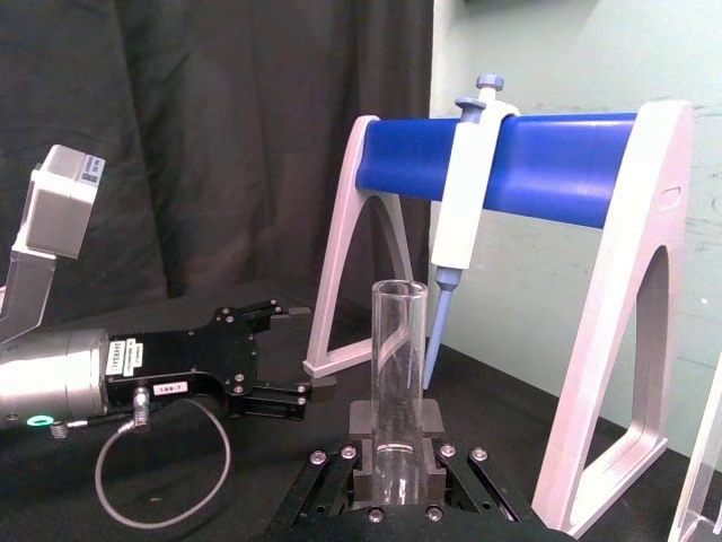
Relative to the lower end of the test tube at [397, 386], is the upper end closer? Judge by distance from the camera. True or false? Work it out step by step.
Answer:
Ends: upper [397, 280]; lower [396, 505]
Axis, lower to upper (right, down, forward): [-0.01, -0.99, -0.17]
Result: True.
